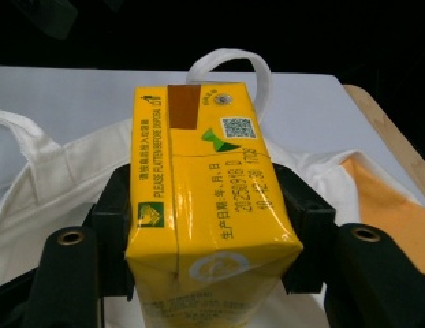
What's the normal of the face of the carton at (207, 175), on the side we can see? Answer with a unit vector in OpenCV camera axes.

[0.17, -0.63, -0.76]

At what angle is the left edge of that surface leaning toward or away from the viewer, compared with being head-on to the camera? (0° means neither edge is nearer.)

Toward the viewer by 11 degrees

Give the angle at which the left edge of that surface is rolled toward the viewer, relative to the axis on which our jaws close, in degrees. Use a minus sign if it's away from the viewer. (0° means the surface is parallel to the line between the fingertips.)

4

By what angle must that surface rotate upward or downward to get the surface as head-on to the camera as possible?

Turn it downward by 37 degrees

